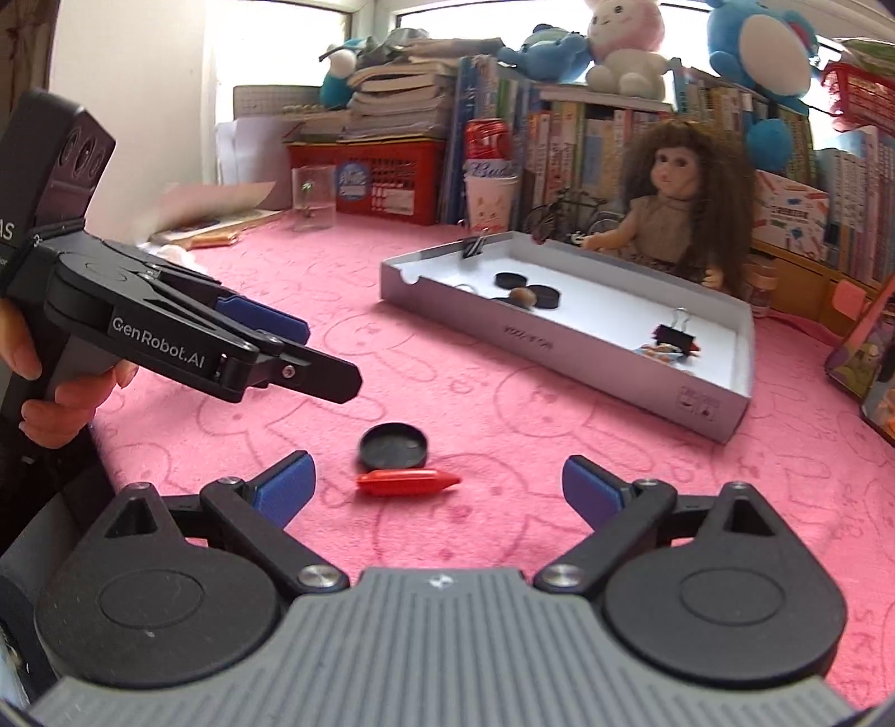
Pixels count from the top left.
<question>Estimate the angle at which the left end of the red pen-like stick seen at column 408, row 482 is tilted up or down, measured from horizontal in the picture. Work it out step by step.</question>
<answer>Ends: left column 356, row 483; right column 461, row 480
Result: 2° down</answer>
